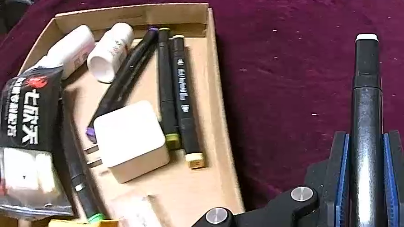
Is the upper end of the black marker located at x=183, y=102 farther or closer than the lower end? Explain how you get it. Ends: upper x=178, y=35; lower x=196, y=168
Axis, lower to upper (right, down, forward): (-0.15, -0.77, 0.62)
Result: farther
